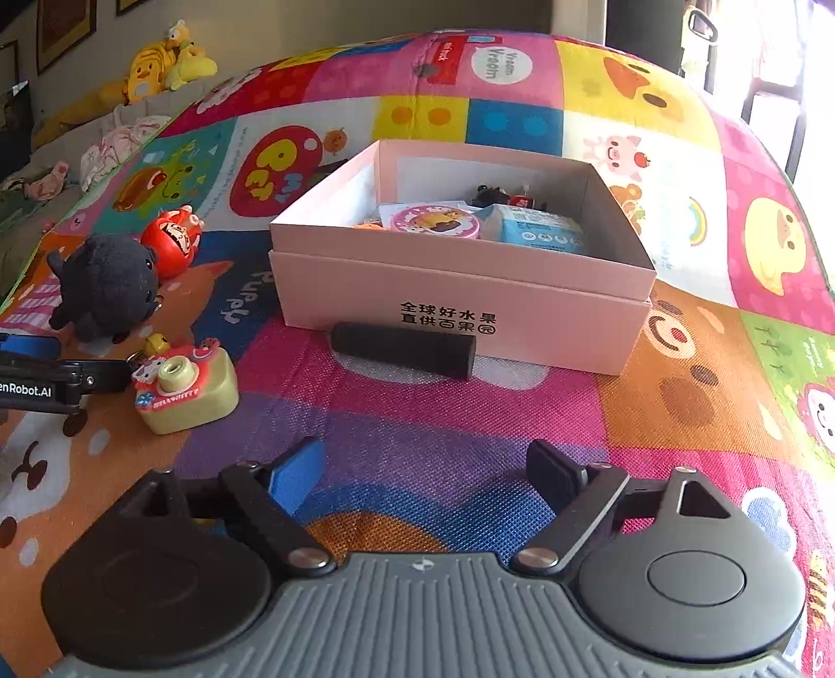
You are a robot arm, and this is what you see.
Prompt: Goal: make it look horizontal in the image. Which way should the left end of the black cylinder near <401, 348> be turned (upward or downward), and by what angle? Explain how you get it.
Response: Ends: left <328, 335>; right <474, 361>
Result: turn it down by 10°

